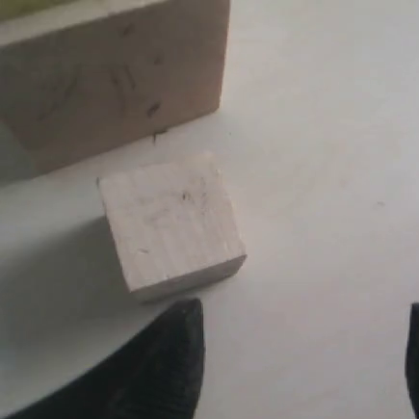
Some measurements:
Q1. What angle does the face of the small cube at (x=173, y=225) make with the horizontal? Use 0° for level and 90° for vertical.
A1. 1 deg

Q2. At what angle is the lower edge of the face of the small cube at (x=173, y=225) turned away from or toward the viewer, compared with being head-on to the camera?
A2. 16 deg toward the viewer

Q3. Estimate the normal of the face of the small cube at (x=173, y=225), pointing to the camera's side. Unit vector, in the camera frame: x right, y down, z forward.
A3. (0.02, -0.31, -0.95)

